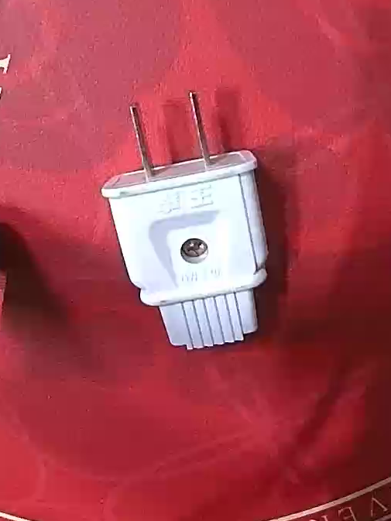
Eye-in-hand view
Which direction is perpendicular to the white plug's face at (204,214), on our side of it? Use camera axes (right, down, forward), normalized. [0.11, 0.33, -0.94]
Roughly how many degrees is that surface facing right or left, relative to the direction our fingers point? Right by 7 degrees
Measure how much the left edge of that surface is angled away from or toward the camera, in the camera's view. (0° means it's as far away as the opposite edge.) Toward by 8 degrees
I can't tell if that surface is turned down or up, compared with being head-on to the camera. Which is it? Down
